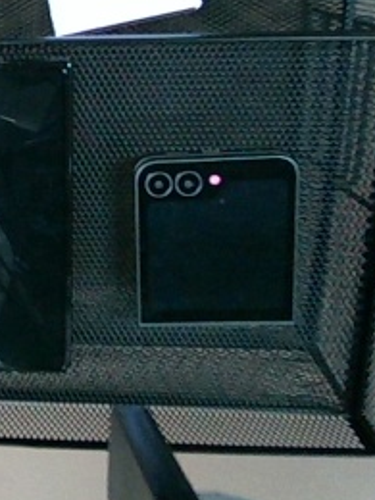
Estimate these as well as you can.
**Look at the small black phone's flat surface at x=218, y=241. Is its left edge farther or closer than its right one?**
closer

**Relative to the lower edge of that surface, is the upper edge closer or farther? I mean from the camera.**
closer

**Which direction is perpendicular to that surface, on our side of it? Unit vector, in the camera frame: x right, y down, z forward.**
[0.12, 0.37, -0.92]

